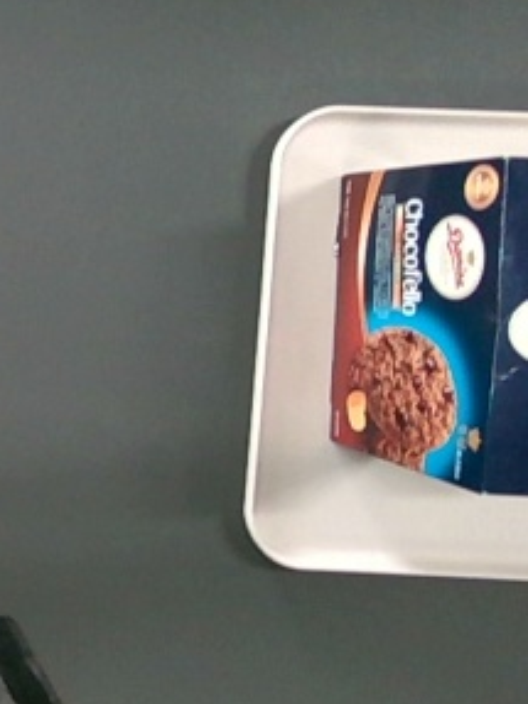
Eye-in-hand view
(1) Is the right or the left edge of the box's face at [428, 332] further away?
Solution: the left edge
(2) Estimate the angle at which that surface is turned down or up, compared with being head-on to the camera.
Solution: 2° up
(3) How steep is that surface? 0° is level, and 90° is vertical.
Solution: 89°
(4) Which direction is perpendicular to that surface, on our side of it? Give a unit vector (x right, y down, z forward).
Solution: (-0.89, -0.01, -0.45)
